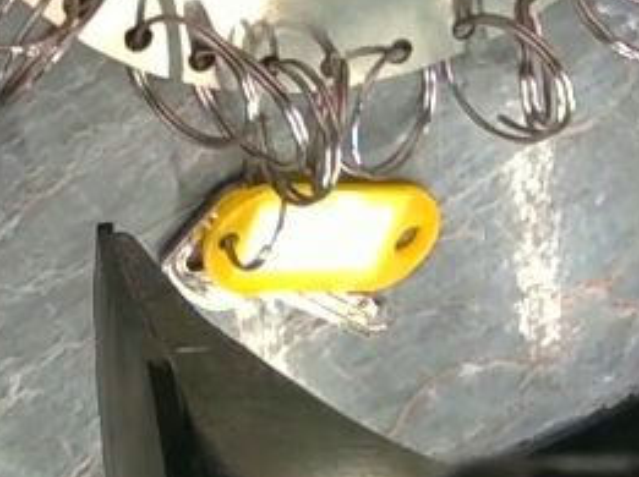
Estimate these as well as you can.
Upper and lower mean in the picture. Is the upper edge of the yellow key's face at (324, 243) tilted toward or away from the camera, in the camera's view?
Toward the camera
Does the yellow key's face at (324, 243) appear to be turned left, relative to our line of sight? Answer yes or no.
No
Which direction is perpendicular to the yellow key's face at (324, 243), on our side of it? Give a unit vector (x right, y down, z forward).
x=0.52, y=0.56, z=-0.65
